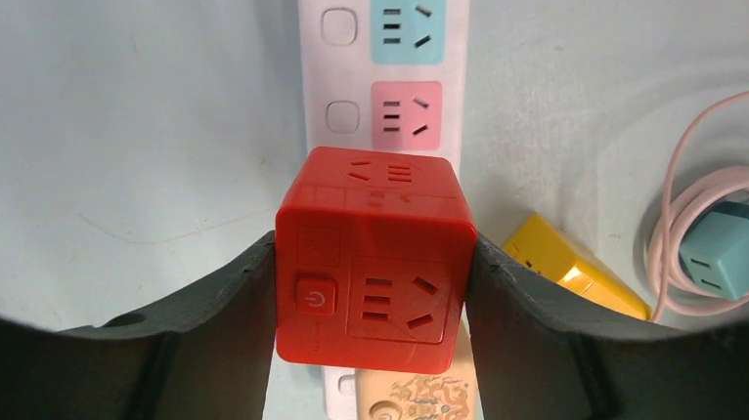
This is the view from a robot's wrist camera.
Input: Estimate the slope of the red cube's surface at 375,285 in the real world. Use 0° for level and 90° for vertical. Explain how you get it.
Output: Normal (right, down, forward): [-0.01, 0.36, -0.93]
Up: [0.02, 0.39, -0.92]
Result: 3 degrees
